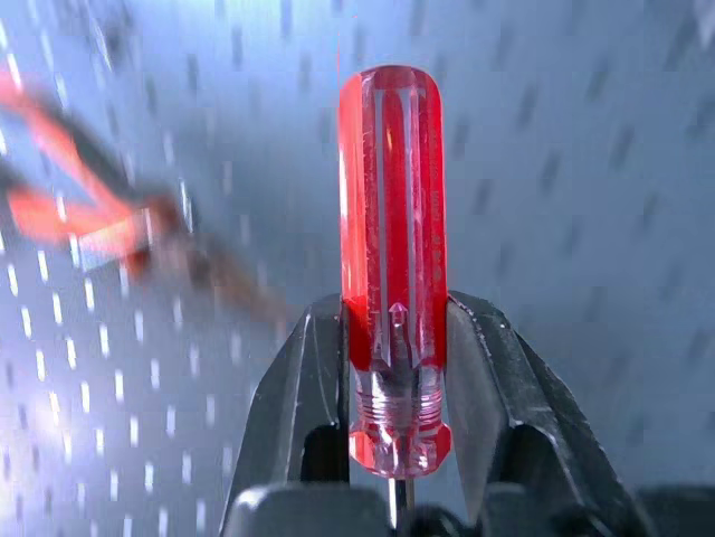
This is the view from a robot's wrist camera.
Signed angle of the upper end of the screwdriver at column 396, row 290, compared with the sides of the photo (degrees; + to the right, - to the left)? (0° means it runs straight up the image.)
-2
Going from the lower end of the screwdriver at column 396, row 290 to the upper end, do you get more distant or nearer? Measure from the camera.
Nearer.
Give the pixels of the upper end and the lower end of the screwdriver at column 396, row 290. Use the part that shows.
column 388, row 66 and column 405, row 526
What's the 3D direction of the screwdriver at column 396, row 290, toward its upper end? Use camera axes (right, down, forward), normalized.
(-0.05, -0.99, -0.09)
